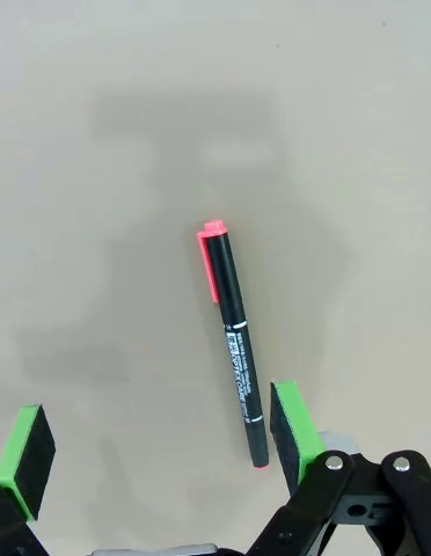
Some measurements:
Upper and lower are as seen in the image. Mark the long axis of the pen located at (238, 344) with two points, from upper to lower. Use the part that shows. (209, 221) and (262, 467)
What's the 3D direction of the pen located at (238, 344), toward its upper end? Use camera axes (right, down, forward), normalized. (-0.23, -0.95, -0.23)
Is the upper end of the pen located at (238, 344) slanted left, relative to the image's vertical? Yep
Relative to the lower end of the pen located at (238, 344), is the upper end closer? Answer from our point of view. Yep
